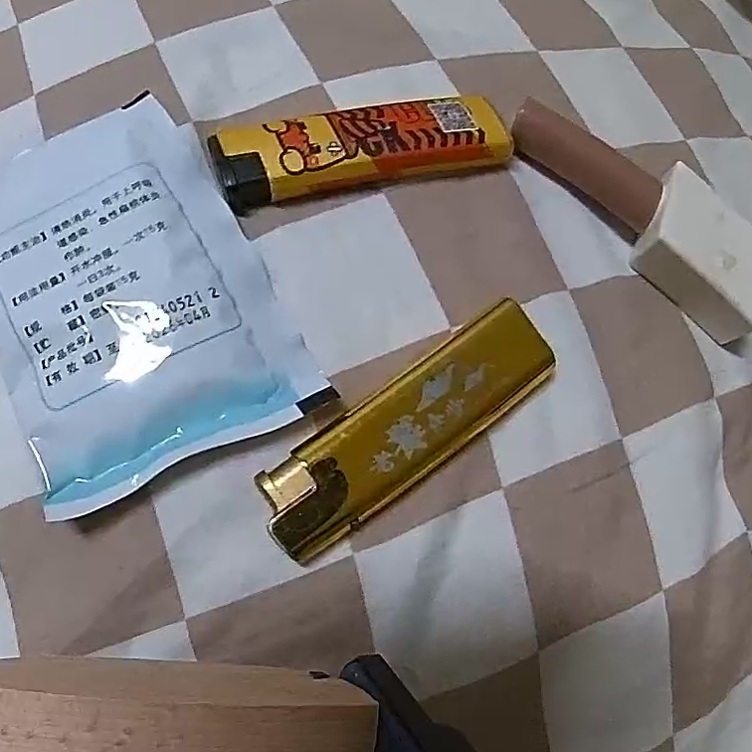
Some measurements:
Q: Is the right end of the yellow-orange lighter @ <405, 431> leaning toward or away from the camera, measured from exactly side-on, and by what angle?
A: Away by 17°.
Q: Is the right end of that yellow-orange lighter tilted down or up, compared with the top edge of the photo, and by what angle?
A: Up by 38°.
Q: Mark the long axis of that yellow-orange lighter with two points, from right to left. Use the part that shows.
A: <535, 327> and <270, 532>
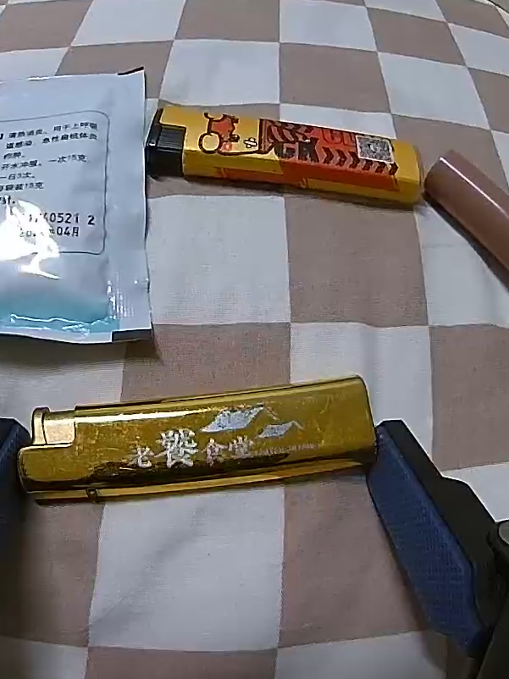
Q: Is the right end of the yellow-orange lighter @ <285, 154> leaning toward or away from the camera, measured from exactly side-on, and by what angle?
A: Away by 5°.
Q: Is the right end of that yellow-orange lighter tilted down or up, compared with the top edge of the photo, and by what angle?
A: Down by 9°.
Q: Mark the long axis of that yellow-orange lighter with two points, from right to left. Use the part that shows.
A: <422, 180> and <147, 136>
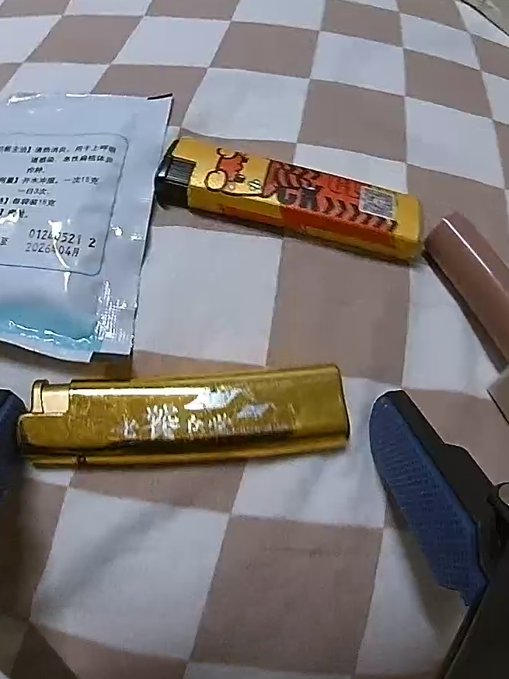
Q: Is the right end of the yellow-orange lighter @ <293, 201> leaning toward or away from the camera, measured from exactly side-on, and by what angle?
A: 0°.
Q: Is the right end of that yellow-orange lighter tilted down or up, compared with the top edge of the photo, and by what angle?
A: Down by 15°.
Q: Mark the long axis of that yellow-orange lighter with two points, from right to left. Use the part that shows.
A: <424, 238> and <160, 169>
